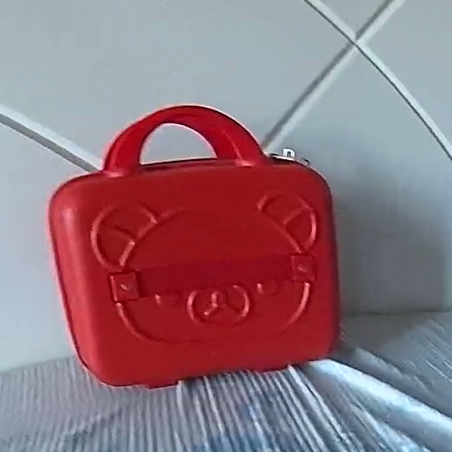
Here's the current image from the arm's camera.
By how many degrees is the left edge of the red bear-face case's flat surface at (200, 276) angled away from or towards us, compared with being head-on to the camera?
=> 13° towards us
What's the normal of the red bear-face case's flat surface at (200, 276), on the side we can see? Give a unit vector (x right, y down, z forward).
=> (0.27, 0.07, -0.96)
